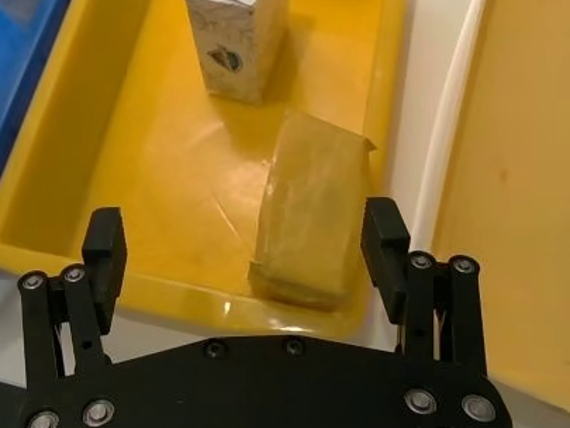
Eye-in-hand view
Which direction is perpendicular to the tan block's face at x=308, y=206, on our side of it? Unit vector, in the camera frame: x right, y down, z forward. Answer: (0.03, -0.25, -0.97)
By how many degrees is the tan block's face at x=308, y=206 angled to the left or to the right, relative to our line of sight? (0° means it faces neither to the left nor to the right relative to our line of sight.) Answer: 4° to the right
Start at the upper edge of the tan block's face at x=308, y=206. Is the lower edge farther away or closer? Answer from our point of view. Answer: closer
